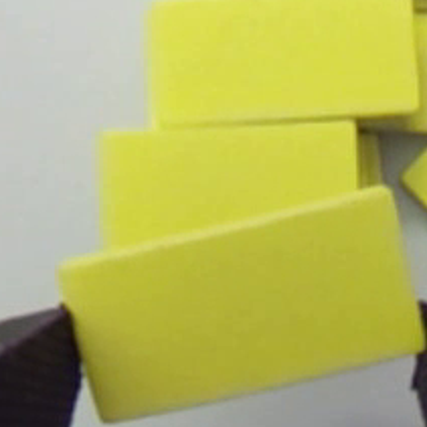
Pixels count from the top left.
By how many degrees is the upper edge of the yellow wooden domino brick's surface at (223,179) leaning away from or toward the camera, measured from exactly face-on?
Toward the camera by 2 degrees.
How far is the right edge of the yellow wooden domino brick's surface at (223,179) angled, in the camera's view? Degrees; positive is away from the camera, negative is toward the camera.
-9
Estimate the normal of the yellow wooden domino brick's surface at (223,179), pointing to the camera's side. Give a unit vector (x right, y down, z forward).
[-0.18, 0.08, -0.98]
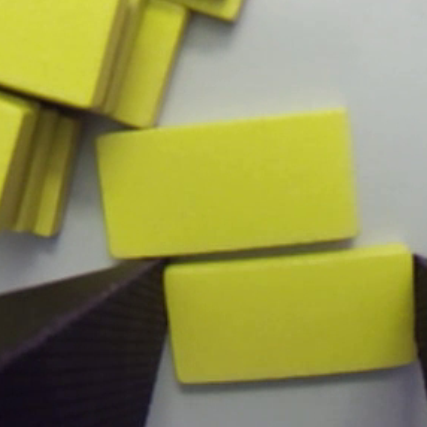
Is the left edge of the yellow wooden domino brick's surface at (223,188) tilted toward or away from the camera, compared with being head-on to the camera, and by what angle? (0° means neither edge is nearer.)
Away from the camera by 6 degrees.
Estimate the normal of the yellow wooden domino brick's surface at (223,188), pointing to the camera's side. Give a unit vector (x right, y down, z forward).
[-0.12, 0.21, -0.97]
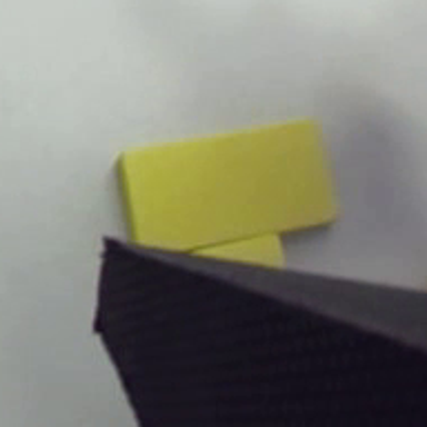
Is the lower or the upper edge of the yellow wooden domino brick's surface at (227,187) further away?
The upper edge.
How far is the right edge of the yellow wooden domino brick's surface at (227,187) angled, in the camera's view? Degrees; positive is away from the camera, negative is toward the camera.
16
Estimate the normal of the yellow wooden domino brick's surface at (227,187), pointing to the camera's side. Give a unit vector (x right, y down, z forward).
[0.26, -0.21, -0.94]
